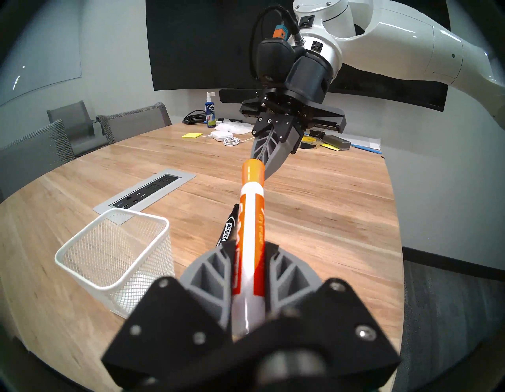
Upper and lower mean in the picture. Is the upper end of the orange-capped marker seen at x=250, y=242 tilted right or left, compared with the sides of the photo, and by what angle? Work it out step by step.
Ends: upper x=254, y=159; lower x=246, y=337
Result: right by 3 deg
